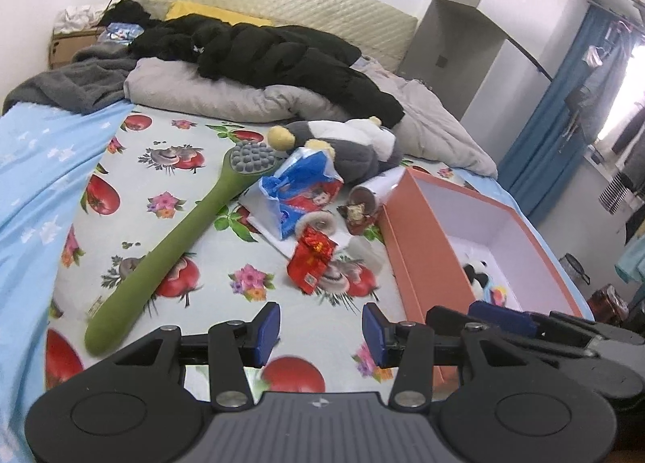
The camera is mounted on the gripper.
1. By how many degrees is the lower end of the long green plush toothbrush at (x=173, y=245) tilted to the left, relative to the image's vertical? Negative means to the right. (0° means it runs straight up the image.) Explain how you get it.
Ends: lower (x=92, y=355); upper (x=268, y=143)
Result: 40
